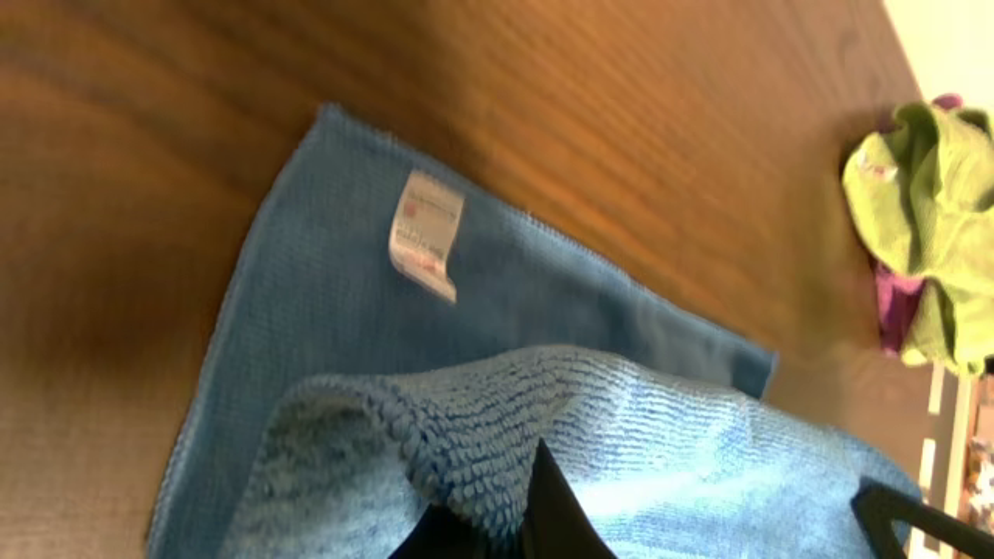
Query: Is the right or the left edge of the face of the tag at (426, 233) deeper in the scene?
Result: The right edge
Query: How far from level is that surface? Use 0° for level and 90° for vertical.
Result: 1°
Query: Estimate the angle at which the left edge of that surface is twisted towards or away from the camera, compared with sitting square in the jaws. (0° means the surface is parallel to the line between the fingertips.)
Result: Towards the camera by 41°
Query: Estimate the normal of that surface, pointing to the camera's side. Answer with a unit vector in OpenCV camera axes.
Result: x=0.65, y=0.06, z=-0.76
